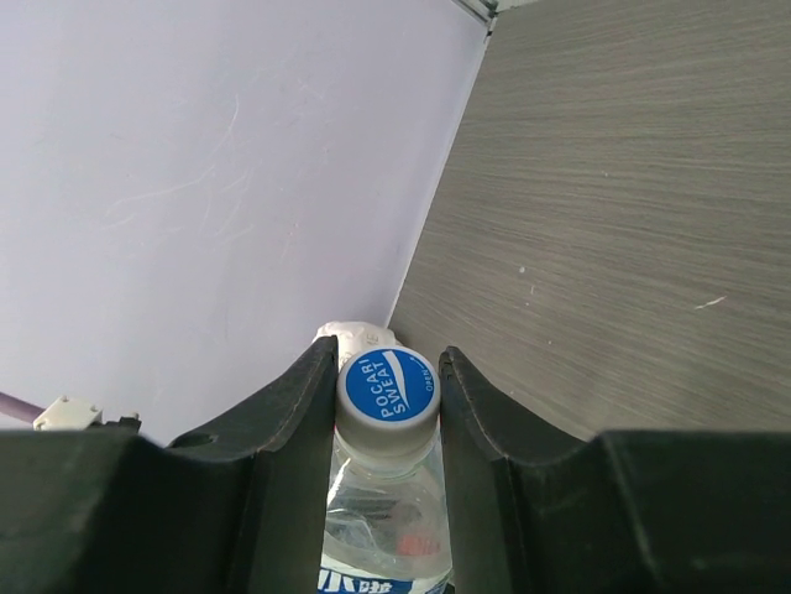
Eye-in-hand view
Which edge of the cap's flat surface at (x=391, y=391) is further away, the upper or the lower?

upper

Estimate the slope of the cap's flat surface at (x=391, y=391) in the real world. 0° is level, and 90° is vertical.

60 degrees

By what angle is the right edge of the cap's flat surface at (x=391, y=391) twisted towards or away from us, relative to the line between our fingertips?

away by 4 degrees

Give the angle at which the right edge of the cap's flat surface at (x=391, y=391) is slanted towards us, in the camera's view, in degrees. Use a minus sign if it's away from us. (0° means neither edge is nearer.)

-5

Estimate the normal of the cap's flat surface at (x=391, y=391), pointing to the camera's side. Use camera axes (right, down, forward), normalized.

x=0.08, y=-0.68, z=-0.73

